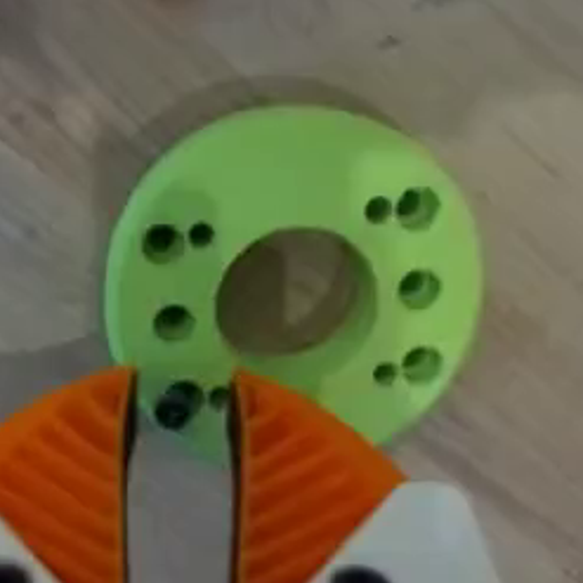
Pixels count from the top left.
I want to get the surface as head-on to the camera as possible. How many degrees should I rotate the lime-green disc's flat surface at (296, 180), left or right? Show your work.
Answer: Normal (right, down, forward): x=0.21, y=0.24, z=-0.95
Result: Turn it left by 12°.
